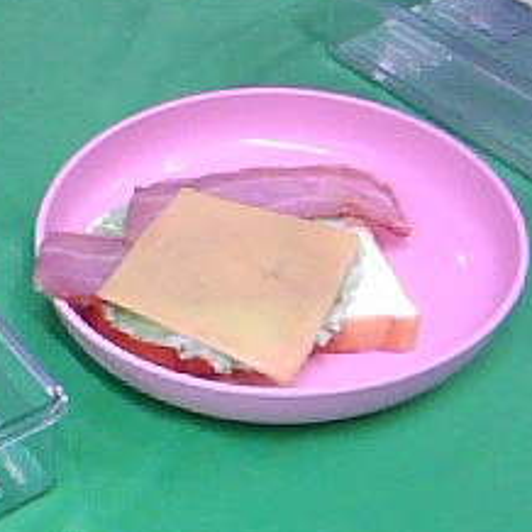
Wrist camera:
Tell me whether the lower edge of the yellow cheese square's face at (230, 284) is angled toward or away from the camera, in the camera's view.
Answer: Toward.
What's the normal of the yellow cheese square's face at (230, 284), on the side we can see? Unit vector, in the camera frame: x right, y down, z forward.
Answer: x=0.14, y=-0.61, z=-0.78
